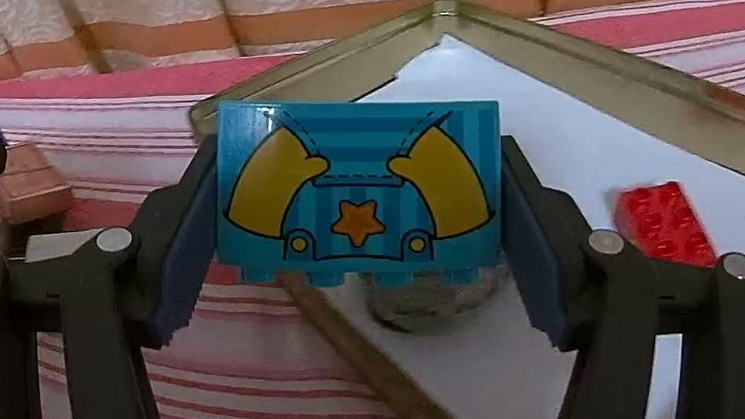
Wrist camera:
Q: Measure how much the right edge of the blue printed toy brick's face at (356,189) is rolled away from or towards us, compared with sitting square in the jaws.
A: Away from us by 1°
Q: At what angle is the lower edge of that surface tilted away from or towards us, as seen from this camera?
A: Away from us by 2°
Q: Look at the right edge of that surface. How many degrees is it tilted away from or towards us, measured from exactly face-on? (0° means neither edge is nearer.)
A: Away from us by 1°
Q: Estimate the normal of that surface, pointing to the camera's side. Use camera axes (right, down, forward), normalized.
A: (0.05, 0.08, -1.00)
